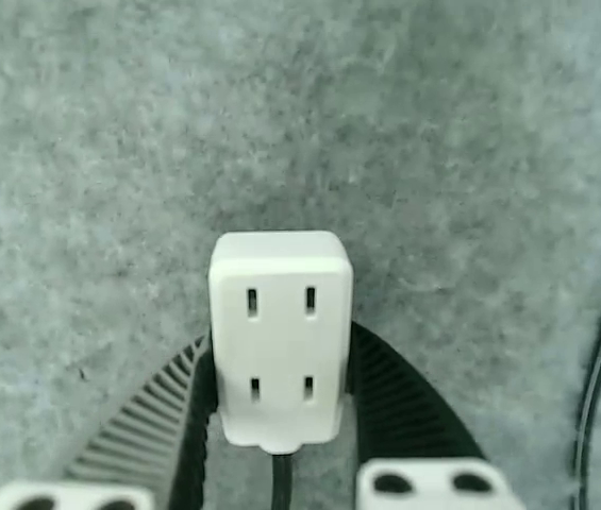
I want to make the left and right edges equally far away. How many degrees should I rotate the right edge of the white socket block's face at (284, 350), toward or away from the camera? 0 degrees.
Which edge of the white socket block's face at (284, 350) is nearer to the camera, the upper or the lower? The upper edge.
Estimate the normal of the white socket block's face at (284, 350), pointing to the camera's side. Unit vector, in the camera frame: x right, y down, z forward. (0.03, 0.35, -0.94)
